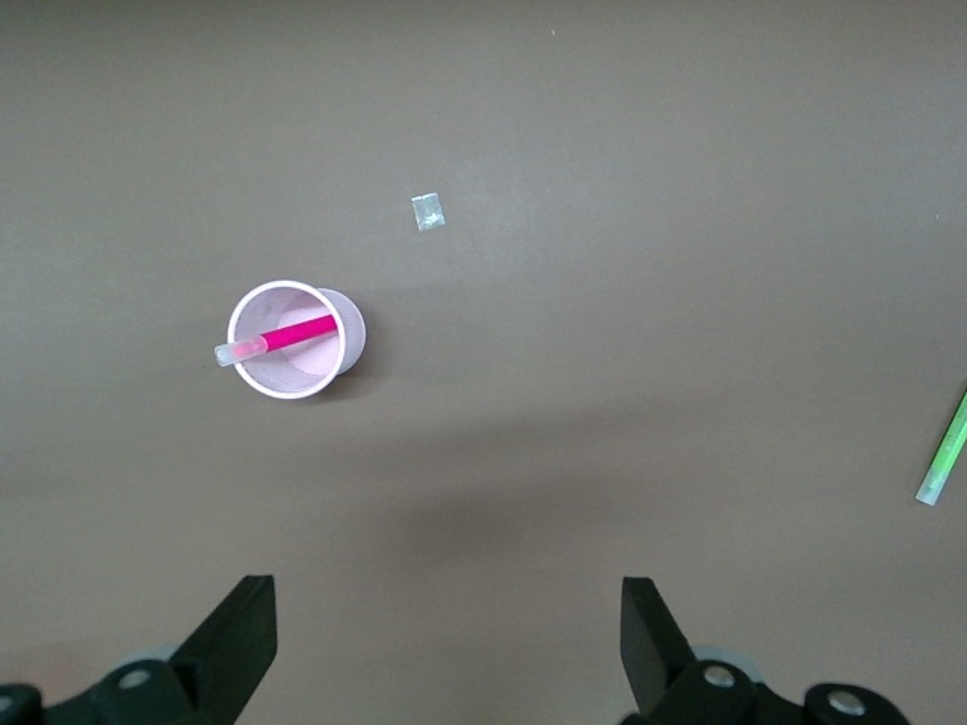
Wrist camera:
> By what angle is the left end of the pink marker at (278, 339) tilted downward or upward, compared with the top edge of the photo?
17° down
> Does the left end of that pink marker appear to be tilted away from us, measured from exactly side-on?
nope
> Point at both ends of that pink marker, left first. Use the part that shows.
(216, 358) and (335, 321)
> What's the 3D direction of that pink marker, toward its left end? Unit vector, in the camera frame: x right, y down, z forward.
x=-0.59, y=0.29, z=-0.75
